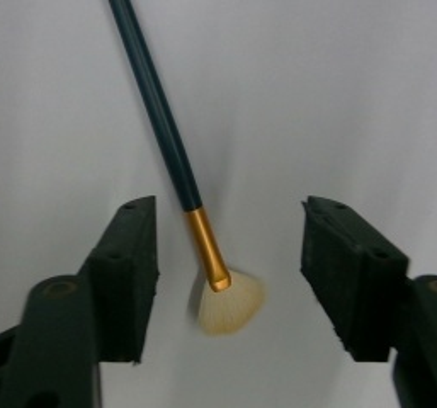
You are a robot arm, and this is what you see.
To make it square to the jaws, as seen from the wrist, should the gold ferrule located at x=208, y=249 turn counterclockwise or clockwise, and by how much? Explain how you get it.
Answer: Ends: lower x=222, y=290; upper x=194, y=210
Axis, upper to lower (right, down, forward): (0.30, 0.90, 0.32)
Fingers: (-0.05, -0.31, 0.95)
Result: turn it 19 deg clockwise
